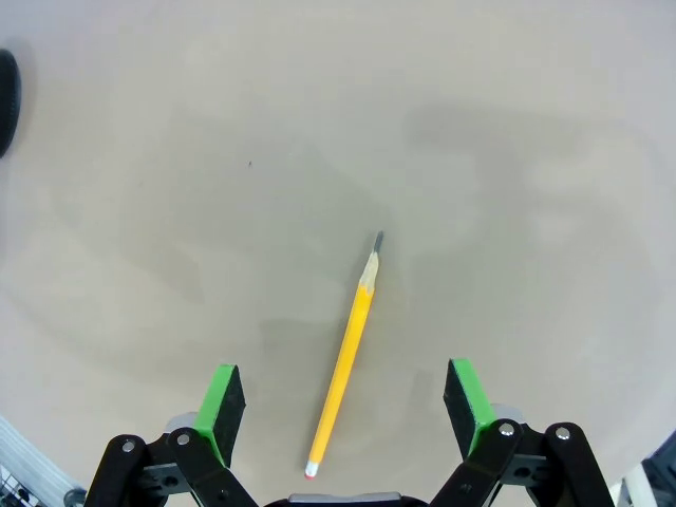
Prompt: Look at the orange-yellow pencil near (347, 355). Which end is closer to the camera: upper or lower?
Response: The upper end

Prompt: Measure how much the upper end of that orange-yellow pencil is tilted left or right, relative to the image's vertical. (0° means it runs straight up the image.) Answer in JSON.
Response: {"direction": "right", "degrees": 16}

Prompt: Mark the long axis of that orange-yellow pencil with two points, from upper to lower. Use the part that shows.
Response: (381, 231) and (310, 478)

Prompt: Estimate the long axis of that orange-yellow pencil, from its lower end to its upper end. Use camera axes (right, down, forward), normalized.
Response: (0.22, -0.93, -0.31)

